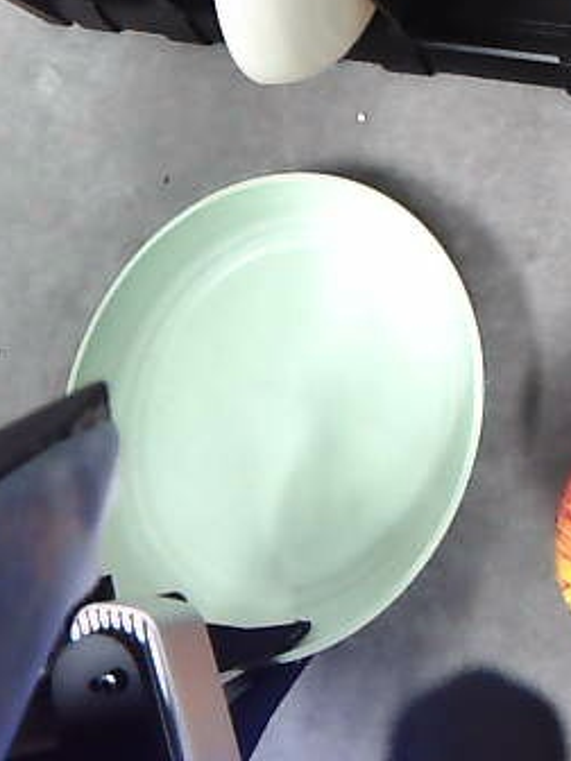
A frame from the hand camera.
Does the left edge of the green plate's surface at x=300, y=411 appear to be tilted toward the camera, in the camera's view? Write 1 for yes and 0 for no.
0
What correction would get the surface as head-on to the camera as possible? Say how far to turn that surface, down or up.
Turn it 5 deg down.
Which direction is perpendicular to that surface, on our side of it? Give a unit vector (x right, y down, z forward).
x=-0.52, y=-0.11, z=-0.85
